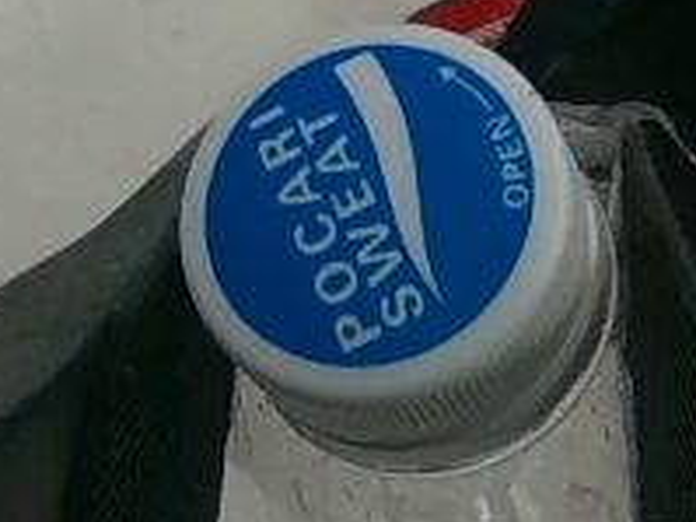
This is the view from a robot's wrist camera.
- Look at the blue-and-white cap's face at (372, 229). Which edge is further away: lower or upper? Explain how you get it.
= Normal (right, down, forward): x=-0.22, y=-0.36, z=-0.91
Result: The upper edge.
